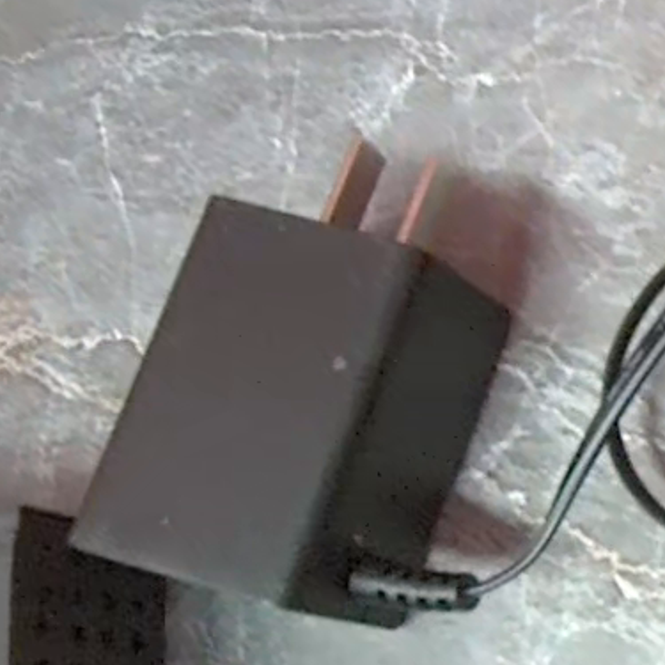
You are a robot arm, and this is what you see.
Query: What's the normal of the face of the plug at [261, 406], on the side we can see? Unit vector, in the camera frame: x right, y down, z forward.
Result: x=-0.55, y=-0.32, z=-0.77
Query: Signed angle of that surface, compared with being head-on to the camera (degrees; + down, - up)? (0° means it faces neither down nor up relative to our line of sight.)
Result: -20
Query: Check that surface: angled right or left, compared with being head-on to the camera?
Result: Left.
